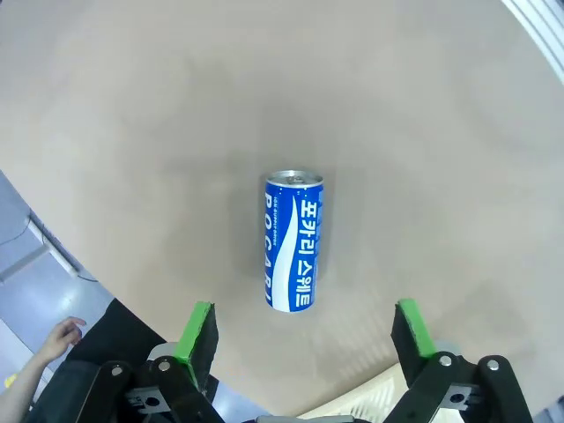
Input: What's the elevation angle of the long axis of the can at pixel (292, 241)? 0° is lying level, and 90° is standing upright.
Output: 4 deg
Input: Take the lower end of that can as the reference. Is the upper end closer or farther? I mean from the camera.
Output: closer
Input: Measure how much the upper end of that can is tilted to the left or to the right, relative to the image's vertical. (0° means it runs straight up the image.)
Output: 4 deg right
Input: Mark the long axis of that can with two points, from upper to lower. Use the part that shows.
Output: (297, 169) and (286, 312)
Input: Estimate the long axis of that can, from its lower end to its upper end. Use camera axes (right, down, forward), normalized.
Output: x=0.06, y=-0.95, z=-0.30
